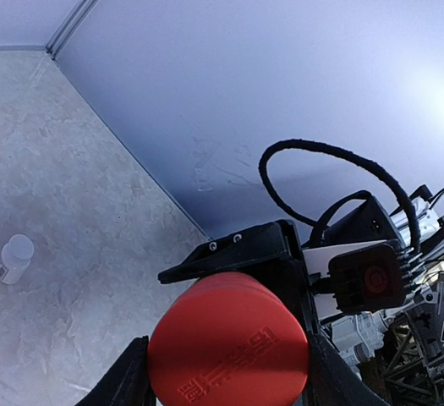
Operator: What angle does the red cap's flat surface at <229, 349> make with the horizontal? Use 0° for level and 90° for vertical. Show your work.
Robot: Normal (right, down, forward): (-0.02, -0.22, -0.97)
Up: (0.72, -0.56, -0.40)
Result: 60 degrees
